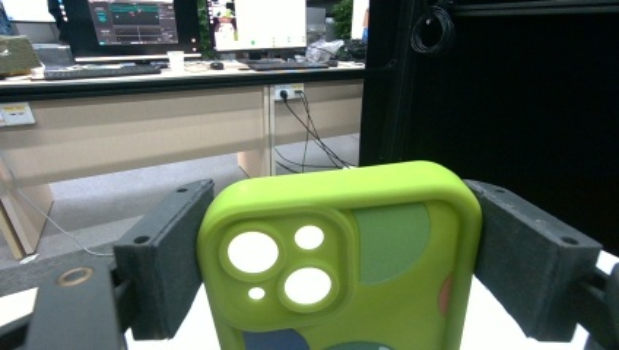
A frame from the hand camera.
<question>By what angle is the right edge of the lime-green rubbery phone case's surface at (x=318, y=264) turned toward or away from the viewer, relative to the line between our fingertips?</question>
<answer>away from the viewer by 4°</answer>
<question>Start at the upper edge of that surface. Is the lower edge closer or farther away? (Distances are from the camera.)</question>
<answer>farther away</answer>
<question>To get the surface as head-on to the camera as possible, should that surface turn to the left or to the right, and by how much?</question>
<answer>turn it to the left by 6°</answer>
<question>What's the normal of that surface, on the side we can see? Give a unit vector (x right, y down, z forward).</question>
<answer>[0.07, 0.28, -0.96]</answer>
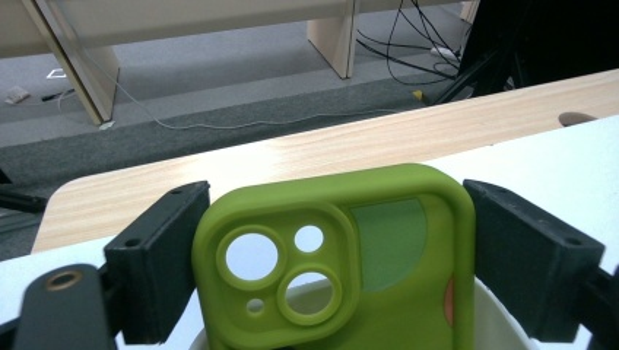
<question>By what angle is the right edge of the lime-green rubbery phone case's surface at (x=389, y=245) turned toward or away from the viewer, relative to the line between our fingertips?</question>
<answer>away from the viewer by 6°</answer>
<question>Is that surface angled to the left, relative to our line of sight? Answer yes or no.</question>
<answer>no</answer>
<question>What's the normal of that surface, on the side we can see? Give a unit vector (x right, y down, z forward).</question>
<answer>[0.11, 0.18, -0.98]</answer>
